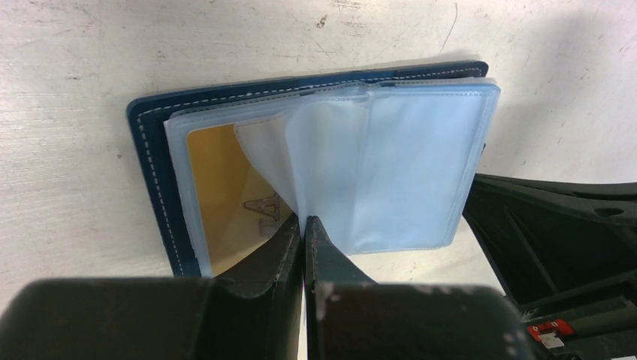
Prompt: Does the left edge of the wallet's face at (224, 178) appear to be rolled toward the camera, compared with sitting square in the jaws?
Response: Yes.

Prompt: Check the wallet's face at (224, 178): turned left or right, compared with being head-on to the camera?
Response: Right.

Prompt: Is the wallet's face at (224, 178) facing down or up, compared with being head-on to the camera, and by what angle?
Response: Down by 30 degrees.

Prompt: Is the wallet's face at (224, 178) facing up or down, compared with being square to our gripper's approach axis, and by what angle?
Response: Up by 18 degrees.

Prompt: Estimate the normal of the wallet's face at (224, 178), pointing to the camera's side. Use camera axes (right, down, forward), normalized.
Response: (0.38, 0.50, -0.78)

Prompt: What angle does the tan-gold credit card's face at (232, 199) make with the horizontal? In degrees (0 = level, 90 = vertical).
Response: 1 degree.

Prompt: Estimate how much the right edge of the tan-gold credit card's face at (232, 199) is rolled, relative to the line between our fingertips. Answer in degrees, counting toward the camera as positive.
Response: -27

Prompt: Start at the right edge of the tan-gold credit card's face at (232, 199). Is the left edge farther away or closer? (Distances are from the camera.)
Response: Closer.

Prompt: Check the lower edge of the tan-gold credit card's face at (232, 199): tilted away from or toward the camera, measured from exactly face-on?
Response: Away from the camera.

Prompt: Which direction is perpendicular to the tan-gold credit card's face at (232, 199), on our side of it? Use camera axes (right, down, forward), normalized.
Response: (0.45, 0.51, -0.74)

